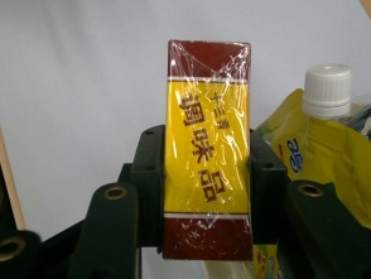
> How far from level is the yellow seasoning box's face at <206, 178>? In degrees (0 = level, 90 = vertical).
8 degrees
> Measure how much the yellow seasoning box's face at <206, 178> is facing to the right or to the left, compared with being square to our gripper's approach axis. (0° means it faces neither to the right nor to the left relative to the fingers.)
To the left by 2 degrees
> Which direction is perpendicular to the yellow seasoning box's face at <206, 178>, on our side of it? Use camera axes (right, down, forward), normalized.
[0.02, -0.12, -0.99]
